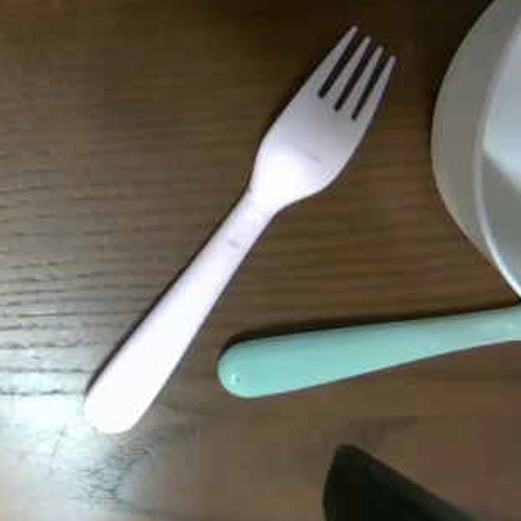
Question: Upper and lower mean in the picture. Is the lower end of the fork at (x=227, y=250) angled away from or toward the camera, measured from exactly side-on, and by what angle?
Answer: away from the camera by 13°

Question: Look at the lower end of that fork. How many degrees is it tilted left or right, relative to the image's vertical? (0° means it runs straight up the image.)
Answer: left by 36°

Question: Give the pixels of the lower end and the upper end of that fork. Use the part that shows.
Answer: (x=97, y=429) and (x=377, y=41)

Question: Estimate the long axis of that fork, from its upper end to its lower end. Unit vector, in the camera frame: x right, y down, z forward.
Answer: [-0.58, 0.80, 0.17]

